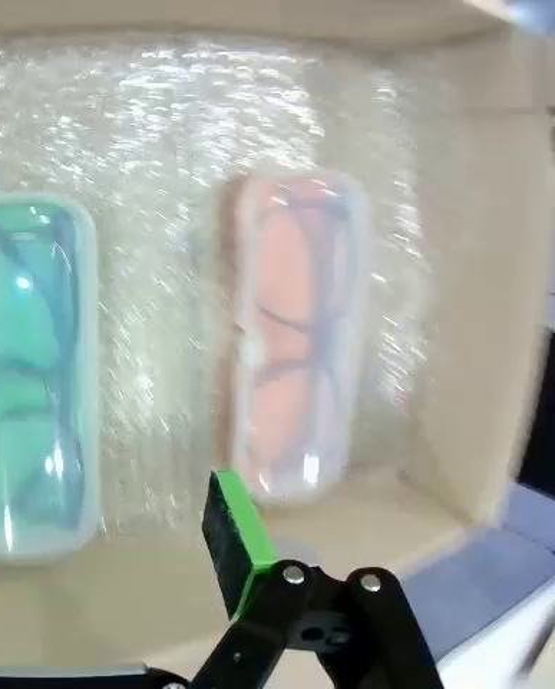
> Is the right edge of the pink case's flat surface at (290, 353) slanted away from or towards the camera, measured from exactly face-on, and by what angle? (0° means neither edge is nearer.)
Away from the camera by 21°.
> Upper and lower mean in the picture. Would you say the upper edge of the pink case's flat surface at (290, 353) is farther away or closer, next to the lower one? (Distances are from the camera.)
Closer.
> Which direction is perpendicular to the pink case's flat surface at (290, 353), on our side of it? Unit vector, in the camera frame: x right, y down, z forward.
(0.32, 0.28, -0.90)
